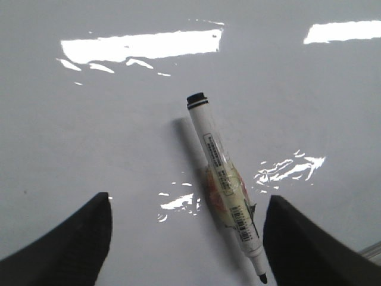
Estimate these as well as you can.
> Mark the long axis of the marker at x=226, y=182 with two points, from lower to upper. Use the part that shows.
x=266, y=283 and x=193, y=94
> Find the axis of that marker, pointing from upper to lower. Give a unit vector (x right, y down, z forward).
(0.35, 0.93, -0.05)
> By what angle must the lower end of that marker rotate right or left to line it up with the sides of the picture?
Turn it 21° left
